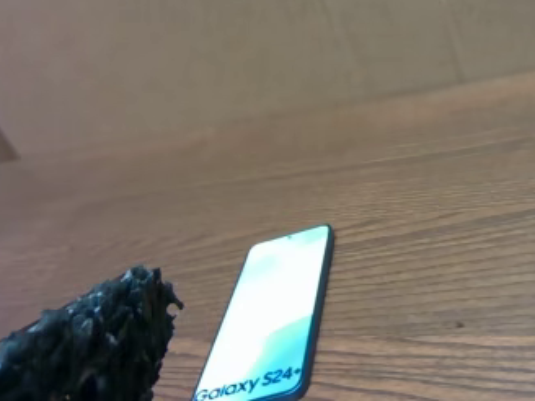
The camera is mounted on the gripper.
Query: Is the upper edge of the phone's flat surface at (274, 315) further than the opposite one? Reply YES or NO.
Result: YES
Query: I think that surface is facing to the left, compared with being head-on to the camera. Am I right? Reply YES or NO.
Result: YES
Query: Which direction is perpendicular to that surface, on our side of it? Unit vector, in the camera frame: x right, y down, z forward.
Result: [-0.44, -0.78, -0.45]
